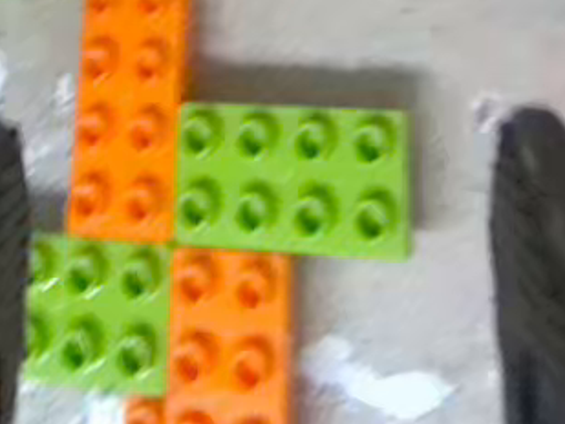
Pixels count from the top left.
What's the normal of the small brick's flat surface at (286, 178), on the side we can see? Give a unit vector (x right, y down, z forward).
x=-0.33, y=0.05, z=-0.94

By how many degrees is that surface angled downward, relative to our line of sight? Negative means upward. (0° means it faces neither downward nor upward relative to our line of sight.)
2

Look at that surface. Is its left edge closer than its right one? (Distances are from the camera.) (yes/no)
No.

